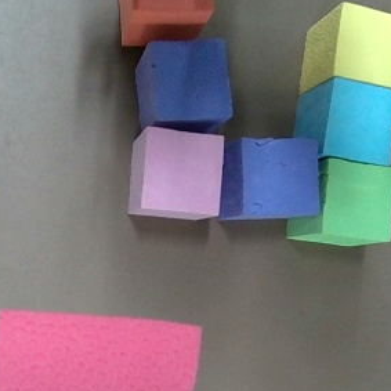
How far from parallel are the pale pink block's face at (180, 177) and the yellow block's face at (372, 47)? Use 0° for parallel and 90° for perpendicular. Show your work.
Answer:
Normal (right, down, forward): x=0.27, y=-0.09, z=-0.96
Other normal: x=0.27, y=-0.08, z=-0.96
Result: 1°
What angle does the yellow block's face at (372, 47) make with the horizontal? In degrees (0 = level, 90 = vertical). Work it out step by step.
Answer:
Normal (right, down, forward): x=0.27, y=-0.08, z=-0.96
Up: x=0.28, y=-0.10, z=-0.95
Result: 1°
